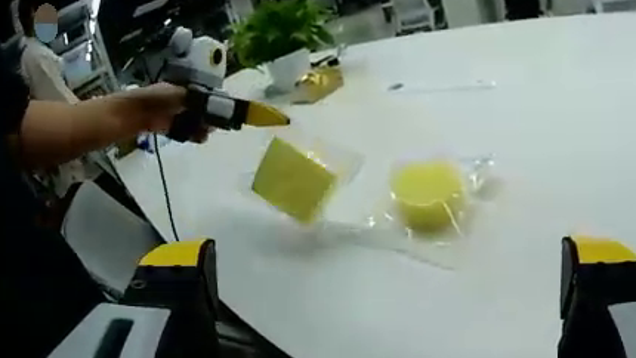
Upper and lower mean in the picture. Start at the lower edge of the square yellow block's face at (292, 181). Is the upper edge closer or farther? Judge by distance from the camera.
Closer.
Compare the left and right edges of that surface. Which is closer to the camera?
The right edge.
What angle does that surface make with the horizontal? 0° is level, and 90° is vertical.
66 degrees.
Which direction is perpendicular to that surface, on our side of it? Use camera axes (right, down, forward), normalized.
[-0.29, 0.21, -0.93]
